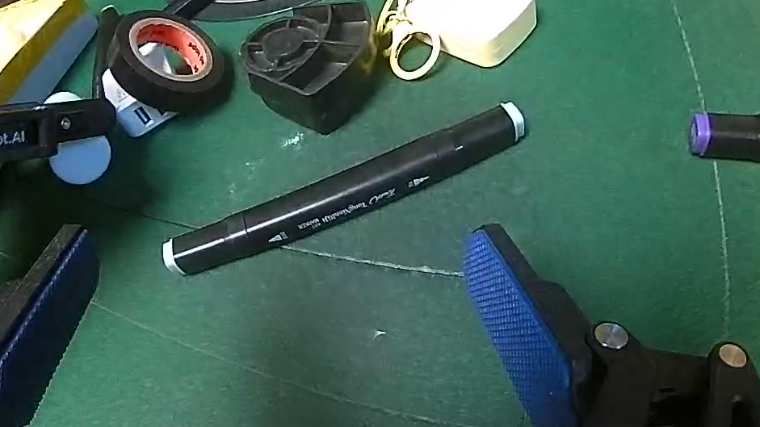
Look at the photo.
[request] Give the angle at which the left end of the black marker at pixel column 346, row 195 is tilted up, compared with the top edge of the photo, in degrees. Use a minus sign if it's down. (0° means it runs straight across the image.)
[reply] -22
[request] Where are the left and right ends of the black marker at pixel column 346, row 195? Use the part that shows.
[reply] column 164, row 262 and column 523, row 116
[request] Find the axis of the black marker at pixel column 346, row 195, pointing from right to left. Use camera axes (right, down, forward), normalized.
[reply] (-0.93, 0.38, -0.02)
